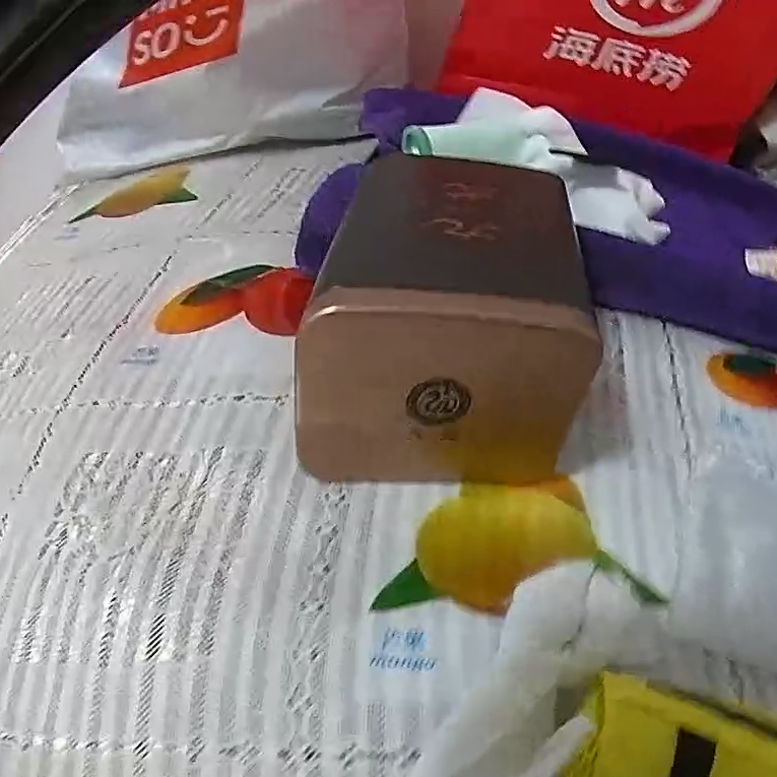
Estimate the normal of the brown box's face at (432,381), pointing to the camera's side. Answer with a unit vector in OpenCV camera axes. (-0.04, 0.62, -0.78)
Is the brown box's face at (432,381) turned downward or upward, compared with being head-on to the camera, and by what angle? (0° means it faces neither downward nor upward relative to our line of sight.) 38 degrees down
